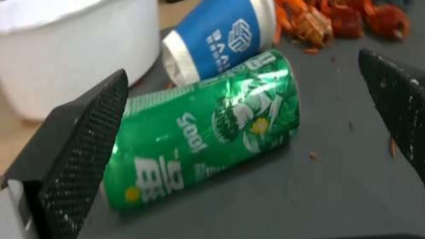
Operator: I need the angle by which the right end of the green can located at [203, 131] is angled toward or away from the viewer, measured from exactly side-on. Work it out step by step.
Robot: Ends: right [297, 90]; left [102, 174]
Axis, left to right (right, down, forward): (0.95, -0.30, 0.12)
Result: 6° away from the viewer
